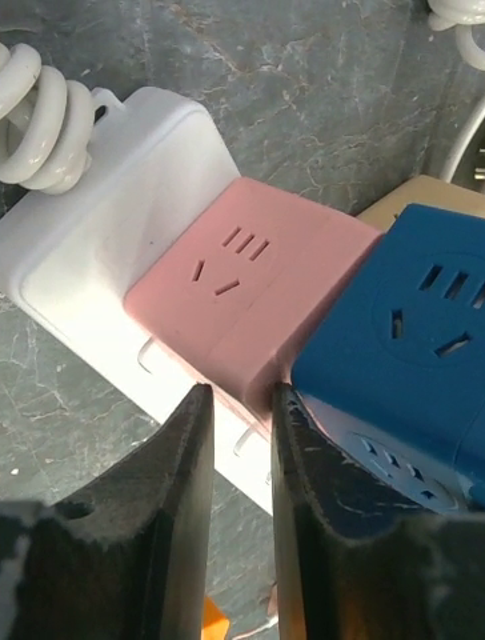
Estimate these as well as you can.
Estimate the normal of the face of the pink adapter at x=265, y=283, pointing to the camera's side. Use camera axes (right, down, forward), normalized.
[-0.35, -0.51, -0.78]
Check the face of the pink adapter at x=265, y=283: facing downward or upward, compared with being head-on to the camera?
Up
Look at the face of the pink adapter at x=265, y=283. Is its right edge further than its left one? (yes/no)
No
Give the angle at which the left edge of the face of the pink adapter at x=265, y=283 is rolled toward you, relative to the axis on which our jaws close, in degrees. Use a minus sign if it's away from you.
-20
